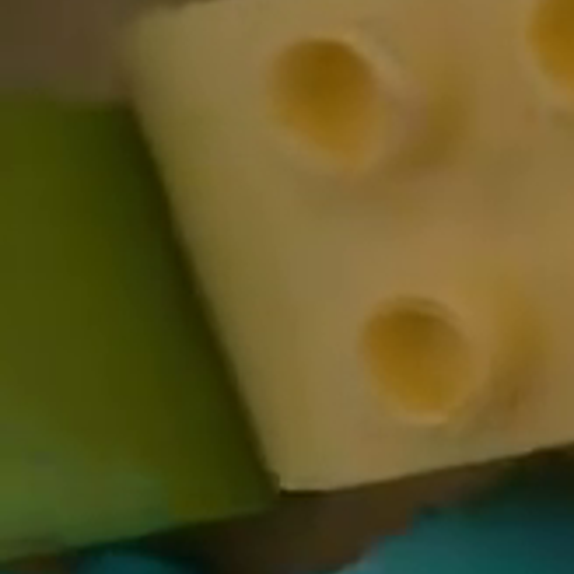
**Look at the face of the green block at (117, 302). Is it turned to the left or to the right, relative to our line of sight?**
right

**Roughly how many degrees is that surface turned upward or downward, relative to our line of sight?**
up by 14°

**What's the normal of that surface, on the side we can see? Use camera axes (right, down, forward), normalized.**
x=0.74, y=-0.18, z=-0.65

